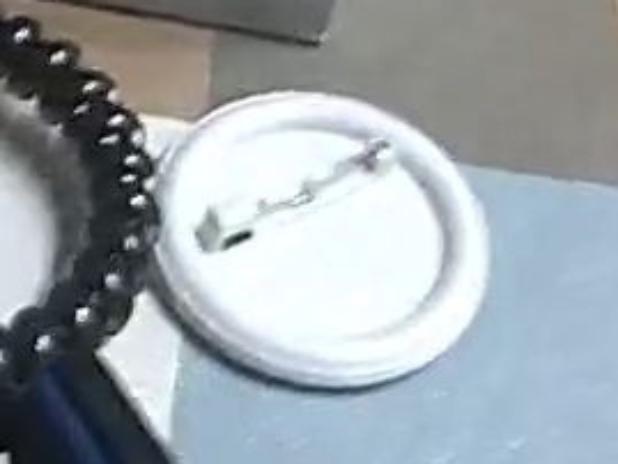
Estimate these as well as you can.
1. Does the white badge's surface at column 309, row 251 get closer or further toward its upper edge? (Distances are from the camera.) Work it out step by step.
Normal (right, down, forward): x=0.24, y=-0.62, z=-0.74
Result: further
